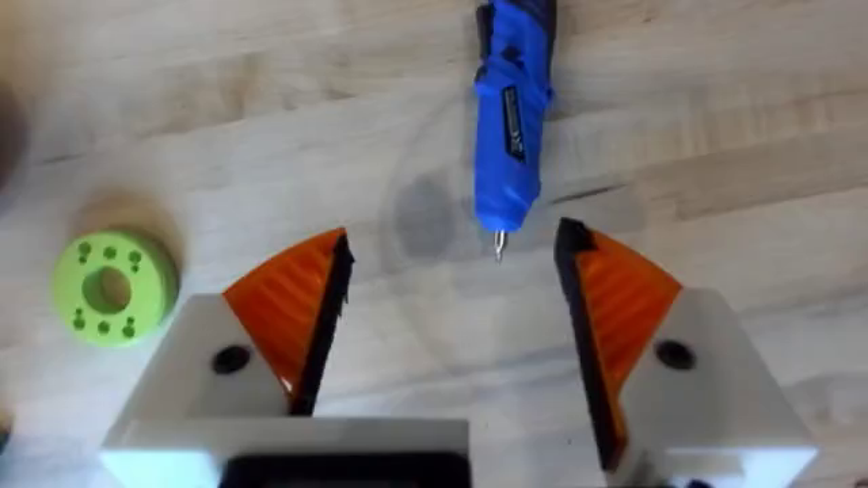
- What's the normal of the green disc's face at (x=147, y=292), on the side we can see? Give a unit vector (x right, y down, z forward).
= x=-0.02, y=0.05, z=-1.00
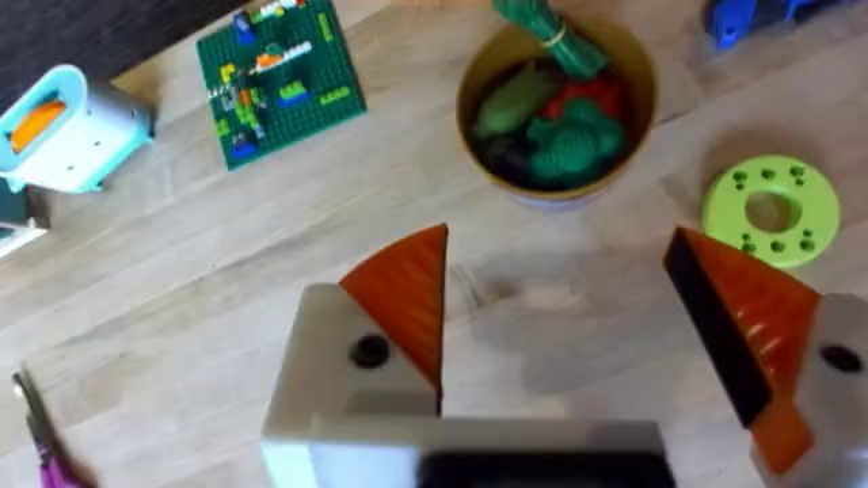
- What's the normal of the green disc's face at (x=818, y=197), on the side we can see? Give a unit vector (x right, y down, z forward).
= x=-0.25, y=-0.21, z=-0.95
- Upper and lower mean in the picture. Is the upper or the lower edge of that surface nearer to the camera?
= the lower edge
